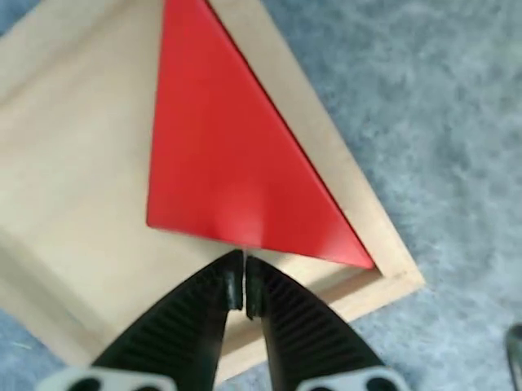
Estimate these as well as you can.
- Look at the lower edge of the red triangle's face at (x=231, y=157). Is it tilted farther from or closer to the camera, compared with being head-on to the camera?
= farther from the camera
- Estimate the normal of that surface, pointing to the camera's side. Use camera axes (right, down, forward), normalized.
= [-0.04, 0.39, -0.92]
